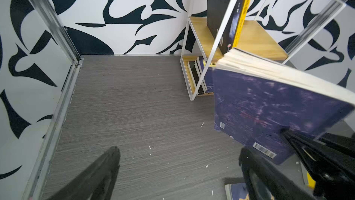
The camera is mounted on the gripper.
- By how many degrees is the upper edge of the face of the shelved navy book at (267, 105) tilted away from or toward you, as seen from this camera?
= Toward me by 43 degrees.
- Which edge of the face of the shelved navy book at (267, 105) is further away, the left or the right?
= The left edge.
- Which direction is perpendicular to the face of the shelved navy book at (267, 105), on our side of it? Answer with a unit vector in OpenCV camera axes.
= (-0.55, 0.65, -0.53)
